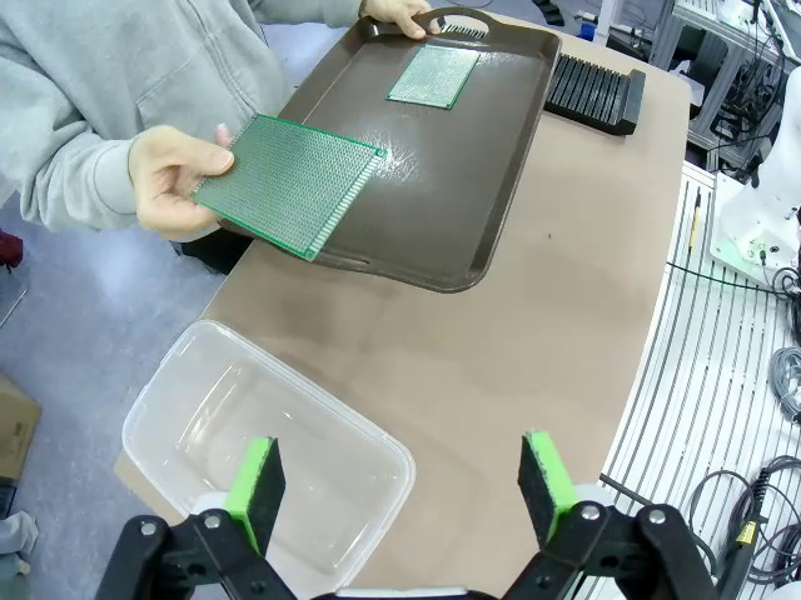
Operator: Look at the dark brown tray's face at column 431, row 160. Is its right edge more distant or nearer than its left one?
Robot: nearer
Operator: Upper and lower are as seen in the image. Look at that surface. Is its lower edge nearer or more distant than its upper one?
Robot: nearer
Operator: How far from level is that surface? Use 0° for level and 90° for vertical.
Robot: 10 degrees
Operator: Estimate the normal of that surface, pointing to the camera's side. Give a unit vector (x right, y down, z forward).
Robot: x=-0.25, y=-0.41, z=-0.87
